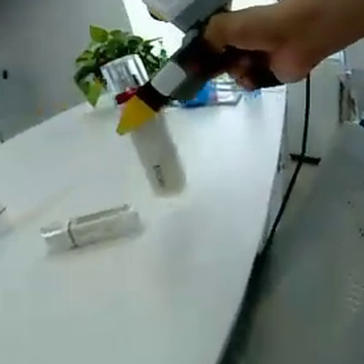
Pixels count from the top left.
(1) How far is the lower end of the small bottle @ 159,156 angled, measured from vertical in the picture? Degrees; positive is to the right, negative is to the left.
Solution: 20
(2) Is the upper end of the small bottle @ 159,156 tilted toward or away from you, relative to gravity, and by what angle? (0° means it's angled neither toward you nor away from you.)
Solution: Away by 3 degrees.
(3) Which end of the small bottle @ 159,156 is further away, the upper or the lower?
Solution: Lower.
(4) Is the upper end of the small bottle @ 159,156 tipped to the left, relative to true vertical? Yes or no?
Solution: Yes.
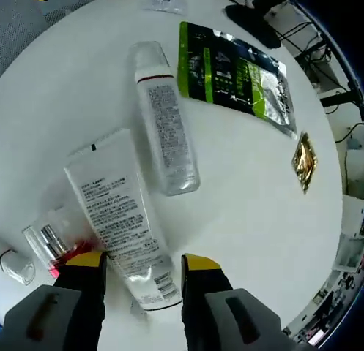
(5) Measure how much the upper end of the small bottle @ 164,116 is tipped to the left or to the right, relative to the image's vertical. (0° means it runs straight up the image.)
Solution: Left by 13 degrees.
